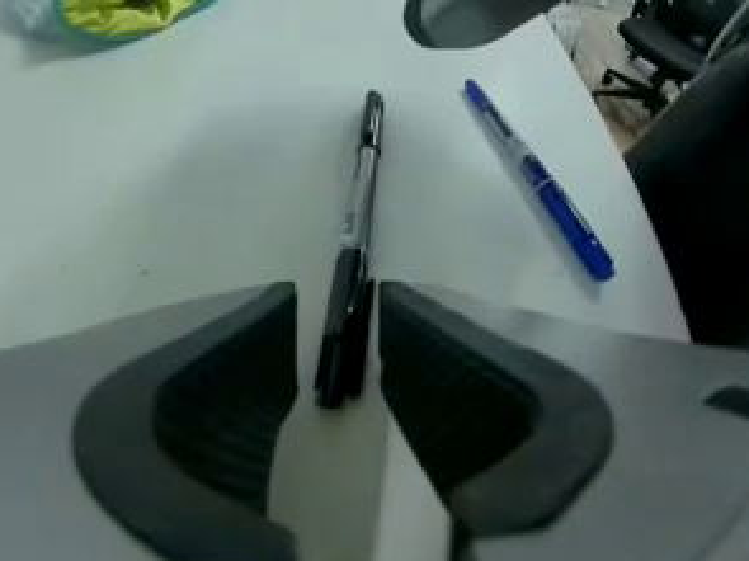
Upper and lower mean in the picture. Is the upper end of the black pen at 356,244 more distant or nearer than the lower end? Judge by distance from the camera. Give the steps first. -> Ends: upper 374,92; lower 333,408
Axis, lower to upper (right, down, forward): (0.08, -0.87, 0.48)
Result: More distant
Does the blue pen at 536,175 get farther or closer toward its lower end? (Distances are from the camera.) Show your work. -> Ends: lower 608,279; upper 465,81
Axis, upper to lower (right, down, forward): (0.20, 0.86, -0.47)
Result: Closer
